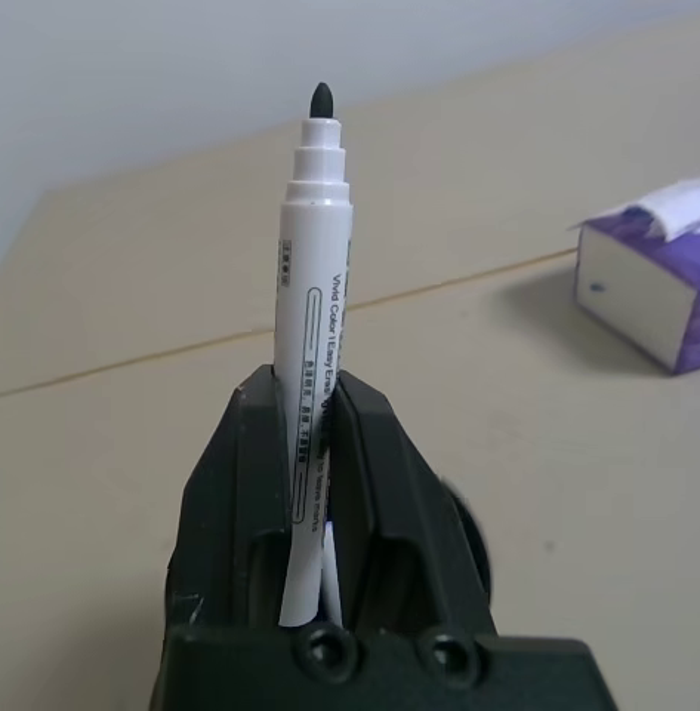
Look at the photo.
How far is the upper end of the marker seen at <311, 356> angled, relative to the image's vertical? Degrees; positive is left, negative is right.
-2
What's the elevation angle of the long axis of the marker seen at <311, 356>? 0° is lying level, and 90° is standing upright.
66 degrees
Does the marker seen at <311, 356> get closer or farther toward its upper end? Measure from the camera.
closer
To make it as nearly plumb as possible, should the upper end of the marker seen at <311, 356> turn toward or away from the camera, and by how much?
turn it 21 degrees toward the camera
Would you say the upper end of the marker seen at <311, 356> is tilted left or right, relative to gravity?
right
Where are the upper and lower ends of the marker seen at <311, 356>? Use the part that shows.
<318, 83> and <302, 627>
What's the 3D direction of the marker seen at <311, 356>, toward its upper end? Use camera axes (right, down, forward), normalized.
[0.05, -0.96, -0.26]
